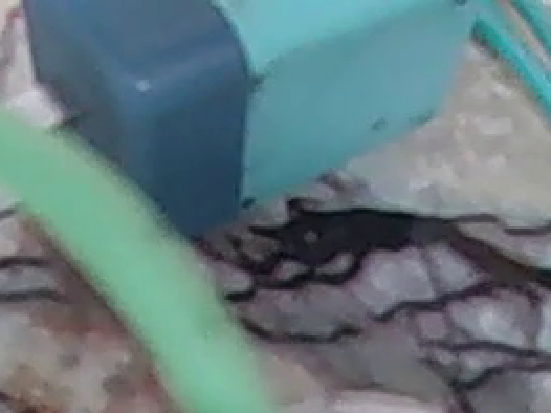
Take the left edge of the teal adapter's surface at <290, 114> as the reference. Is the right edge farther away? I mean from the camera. yes
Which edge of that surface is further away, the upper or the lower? the lower edge
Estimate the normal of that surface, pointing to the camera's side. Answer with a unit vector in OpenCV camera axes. [0.55, 0.76, -0.36]
